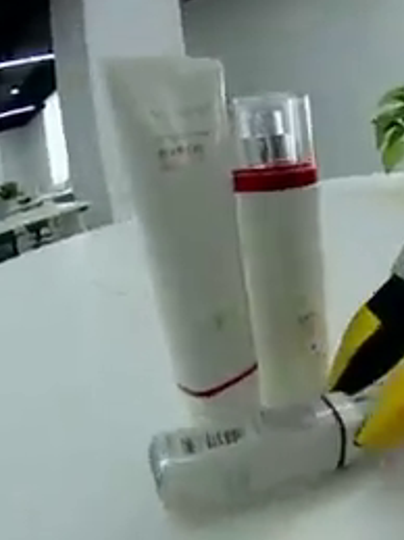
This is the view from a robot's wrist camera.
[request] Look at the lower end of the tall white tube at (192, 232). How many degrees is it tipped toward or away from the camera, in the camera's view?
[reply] 9 degrees away from the camera
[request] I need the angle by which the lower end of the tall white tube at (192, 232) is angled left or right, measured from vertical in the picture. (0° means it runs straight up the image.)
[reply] 9 degrees right
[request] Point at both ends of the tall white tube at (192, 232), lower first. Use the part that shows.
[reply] (224, 420) and (167, 47)
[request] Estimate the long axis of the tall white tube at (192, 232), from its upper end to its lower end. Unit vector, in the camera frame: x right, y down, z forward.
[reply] [0.16, 0.96, 0.22]
